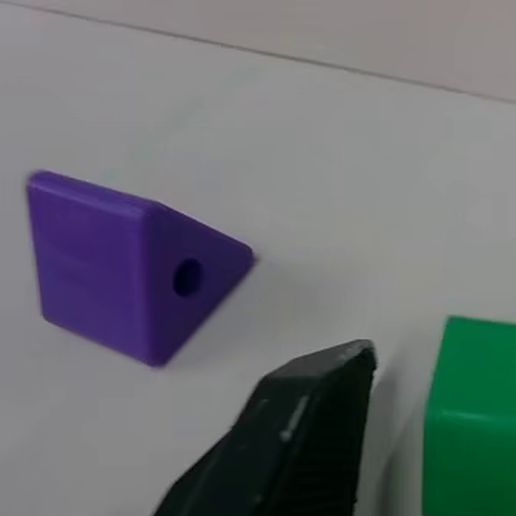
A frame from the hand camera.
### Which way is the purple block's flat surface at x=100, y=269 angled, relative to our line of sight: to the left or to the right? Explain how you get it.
Normal (right, down, forward): x=-0.57, y=0.30, z=-0.77
Result: left

